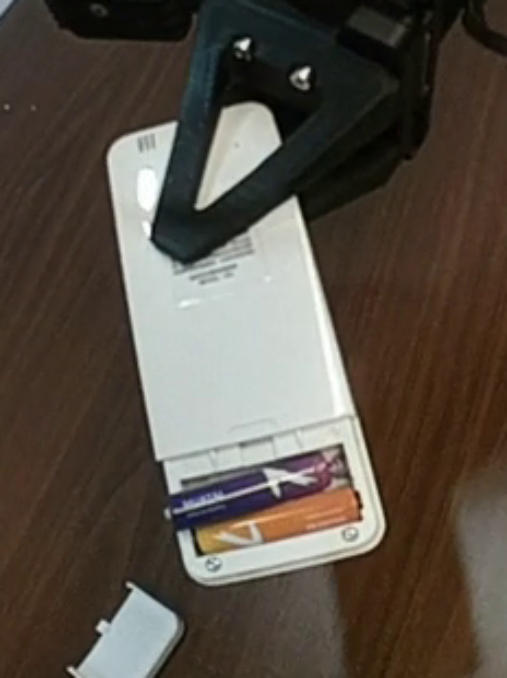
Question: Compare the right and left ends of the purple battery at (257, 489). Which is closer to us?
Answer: The right end

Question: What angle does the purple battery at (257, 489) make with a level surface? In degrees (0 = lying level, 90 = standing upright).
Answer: 4 degrees

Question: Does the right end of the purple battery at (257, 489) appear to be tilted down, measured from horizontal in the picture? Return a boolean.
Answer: False

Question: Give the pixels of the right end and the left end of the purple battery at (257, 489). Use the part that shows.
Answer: (344, 461) and (169, 515)

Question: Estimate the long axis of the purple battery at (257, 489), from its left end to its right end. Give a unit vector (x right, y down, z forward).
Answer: (0.94, -0.32, -0.11)

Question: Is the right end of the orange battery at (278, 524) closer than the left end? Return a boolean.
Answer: True

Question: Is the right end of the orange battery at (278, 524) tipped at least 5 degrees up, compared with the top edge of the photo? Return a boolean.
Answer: True

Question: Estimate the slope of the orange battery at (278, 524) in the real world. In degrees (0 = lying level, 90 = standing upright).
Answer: 4 degrees

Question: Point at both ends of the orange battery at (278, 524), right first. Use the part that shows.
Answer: (358, 500) and (197, 545)

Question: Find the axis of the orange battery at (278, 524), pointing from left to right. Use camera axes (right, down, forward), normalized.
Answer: (0.95, -0.30, -0.12)

